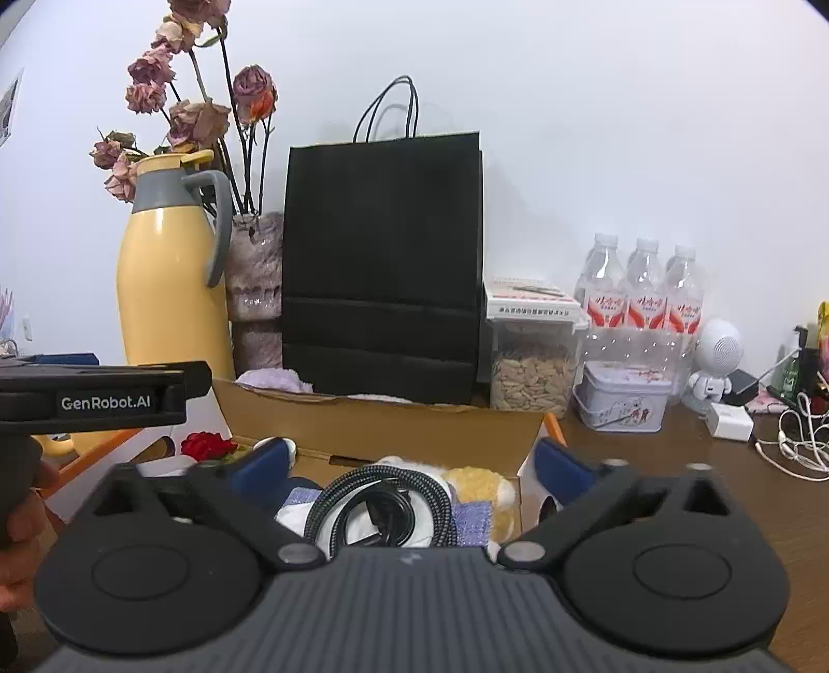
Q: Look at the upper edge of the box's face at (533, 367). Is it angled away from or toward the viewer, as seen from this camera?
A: toward
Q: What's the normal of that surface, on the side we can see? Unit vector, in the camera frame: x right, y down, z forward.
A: (-0.22, 0.27, -0.94)
